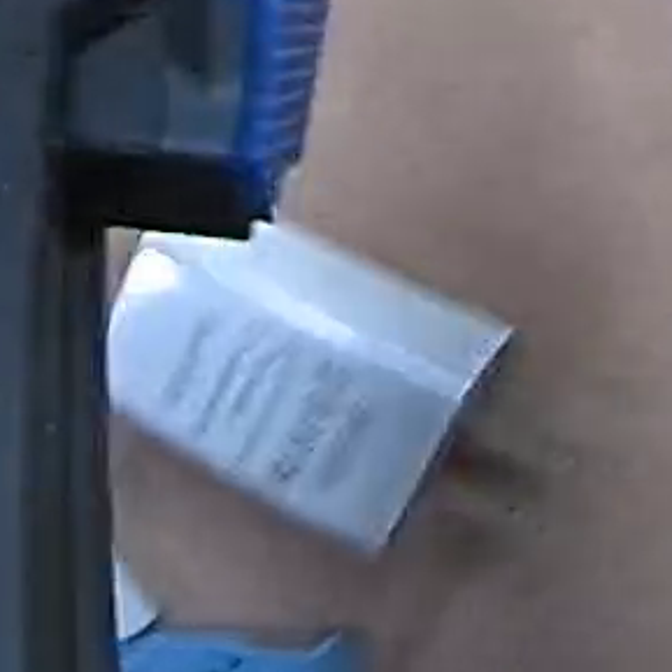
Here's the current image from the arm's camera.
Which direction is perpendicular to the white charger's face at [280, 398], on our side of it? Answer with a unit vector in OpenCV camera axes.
(-0.38, 0.36, -0.85)
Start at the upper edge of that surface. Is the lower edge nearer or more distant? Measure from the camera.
More distant.
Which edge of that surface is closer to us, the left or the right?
Right.
